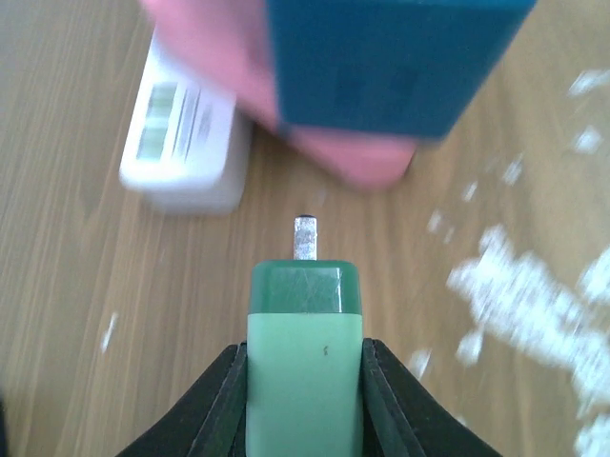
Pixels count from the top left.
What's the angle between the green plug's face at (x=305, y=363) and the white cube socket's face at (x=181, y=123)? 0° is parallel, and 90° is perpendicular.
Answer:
6 degrees
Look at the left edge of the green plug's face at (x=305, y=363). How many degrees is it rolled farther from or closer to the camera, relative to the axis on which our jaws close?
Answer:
Farther by 1 degree
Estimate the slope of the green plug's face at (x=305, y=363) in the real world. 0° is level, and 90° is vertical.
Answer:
22 degrees
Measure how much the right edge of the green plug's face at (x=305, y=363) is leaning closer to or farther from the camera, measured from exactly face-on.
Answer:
Closer by 1 degree
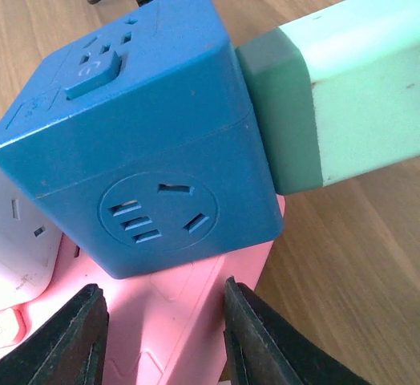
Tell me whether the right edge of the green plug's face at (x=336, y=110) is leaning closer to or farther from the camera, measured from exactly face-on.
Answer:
Farther
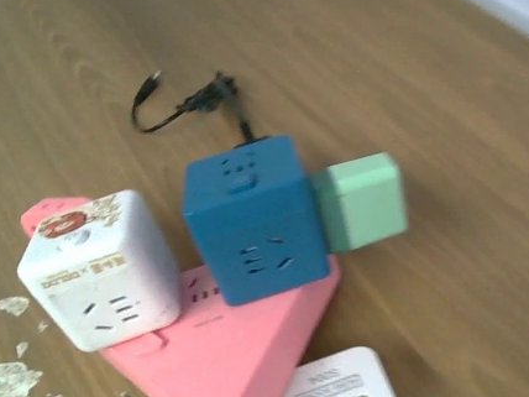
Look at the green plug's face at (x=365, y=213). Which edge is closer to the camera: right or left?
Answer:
Left
